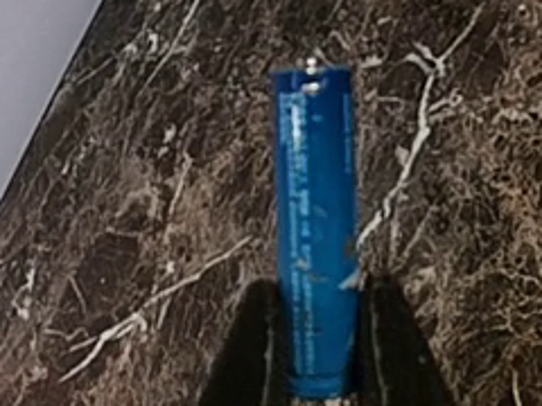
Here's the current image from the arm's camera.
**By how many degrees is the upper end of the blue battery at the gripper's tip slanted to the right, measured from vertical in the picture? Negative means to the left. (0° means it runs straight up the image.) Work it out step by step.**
Ends: upper (314, 64); lower (326, 398)
Result: -2

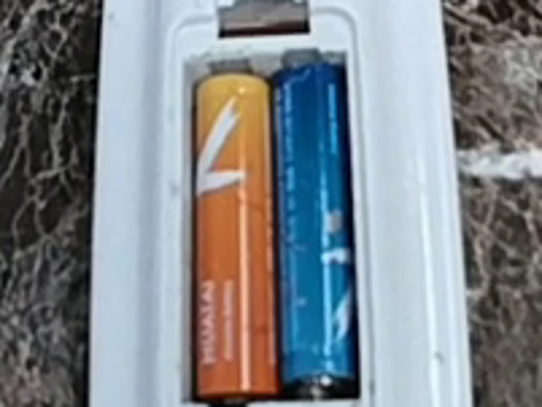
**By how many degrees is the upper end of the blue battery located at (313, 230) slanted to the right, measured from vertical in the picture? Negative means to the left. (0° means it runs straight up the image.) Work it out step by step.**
Ends: upper (306, 63); lower (318, 397)
Result: -2

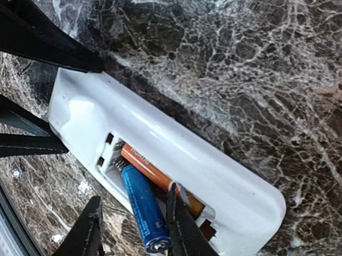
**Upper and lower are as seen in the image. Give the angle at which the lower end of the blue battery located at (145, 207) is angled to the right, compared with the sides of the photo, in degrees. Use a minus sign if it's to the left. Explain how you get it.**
Ends: lower (162, 252); upper (128, 163)
Result: 21

